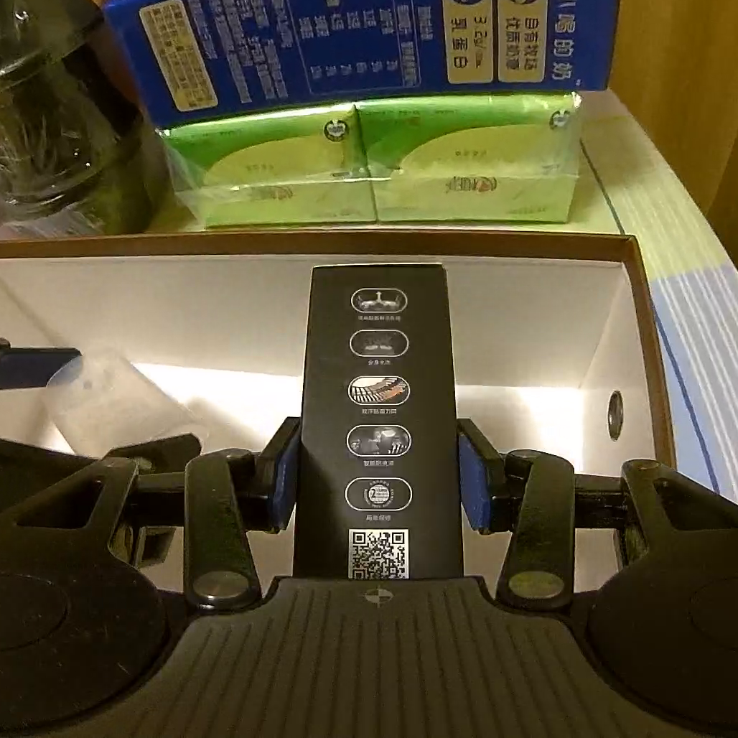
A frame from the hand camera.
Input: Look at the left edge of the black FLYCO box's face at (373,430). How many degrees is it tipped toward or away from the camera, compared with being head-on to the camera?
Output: 3° away
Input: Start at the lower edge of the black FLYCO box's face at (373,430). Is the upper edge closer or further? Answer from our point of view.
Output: further
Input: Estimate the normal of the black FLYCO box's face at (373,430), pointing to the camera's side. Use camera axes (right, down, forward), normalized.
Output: x=-0.06, y=-0.47, z=-0.88
